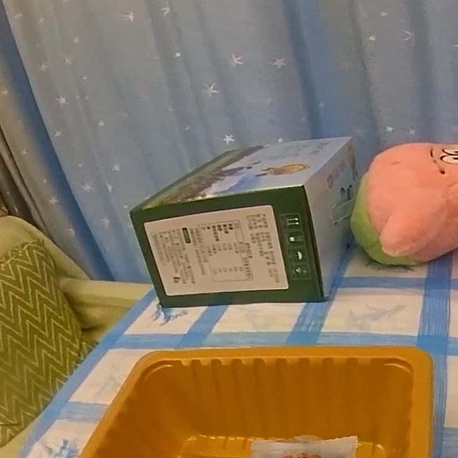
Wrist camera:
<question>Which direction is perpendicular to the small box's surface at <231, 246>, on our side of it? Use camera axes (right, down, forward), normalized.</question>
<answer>[-0.38, 0.35, -0.85]</answer>
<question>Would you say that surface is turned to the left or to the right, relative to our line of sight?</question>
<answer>To the left.</answer>
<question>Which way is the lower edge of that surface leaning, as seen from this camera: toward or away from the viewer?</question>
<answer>Away from the viewer.</answer>
